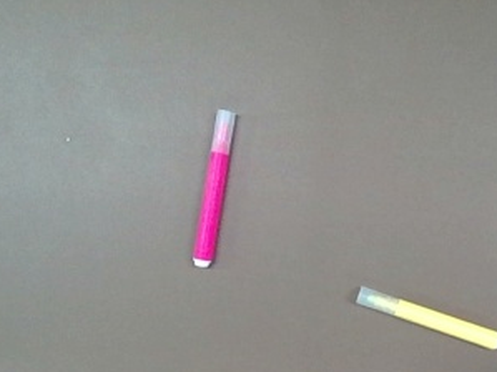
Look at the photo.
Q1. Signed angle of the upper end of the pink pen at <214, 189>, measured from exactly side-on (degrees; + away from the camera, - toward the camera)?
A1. 2

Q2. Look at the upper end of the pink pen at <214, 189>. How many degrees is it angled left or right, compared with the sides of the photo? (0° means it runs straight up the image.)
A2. right by 9 deg

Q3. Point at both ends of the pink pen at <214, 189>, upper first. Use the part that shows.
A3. <227, 110> and <201, 267>

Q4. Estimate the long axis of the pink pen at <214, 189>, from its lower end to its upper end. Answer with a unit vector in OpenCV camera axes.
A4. [0.18, -0.98, 0.06]

